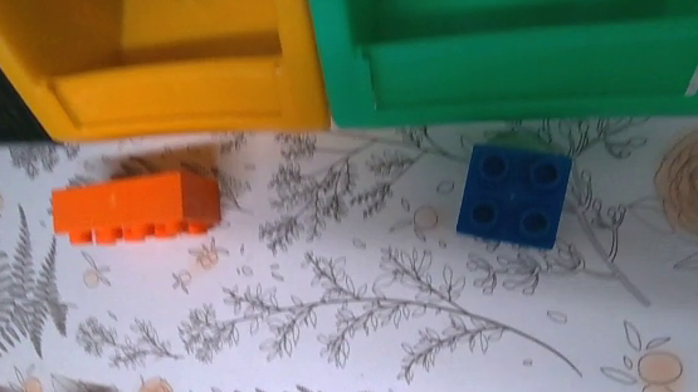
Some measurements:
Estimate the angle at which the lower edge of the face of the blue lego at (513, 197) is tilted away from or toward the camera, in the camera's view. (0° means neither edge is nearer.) Toward the camera by 5°.
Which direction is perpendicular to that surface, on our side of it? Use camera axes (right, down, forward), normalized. x=-0.24, y=-0.10, z=-0.97
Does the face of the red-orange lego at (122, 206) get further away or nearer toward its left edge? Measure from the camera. Further away.
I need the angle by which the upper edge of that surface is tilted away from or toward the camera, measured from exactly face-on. Away from the camera by 2°.
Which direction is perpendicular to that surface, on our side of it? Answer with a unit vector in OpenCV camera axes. x=-0.20, y=-0.06, z=-0.98
